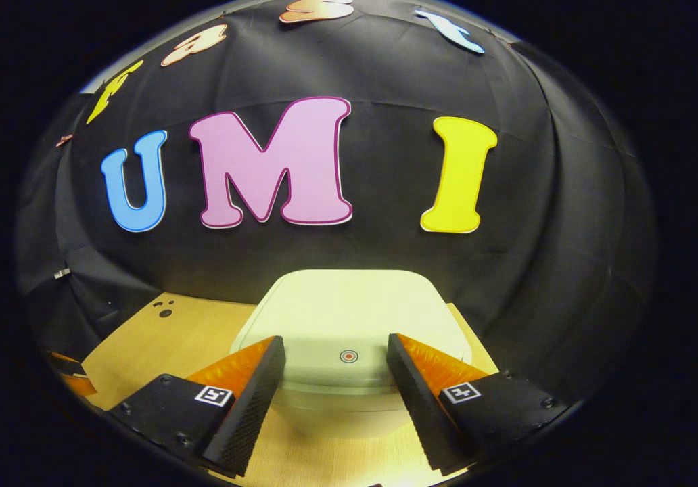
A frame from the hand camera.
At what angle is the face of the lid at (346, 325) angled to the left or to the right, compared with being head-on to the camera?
4° right.
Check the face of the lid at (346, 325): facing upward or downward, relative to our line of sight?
Up.
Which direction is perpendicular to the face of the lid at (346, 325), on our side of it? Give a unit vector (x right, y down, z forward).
[0.04, -0.94, -0.35]
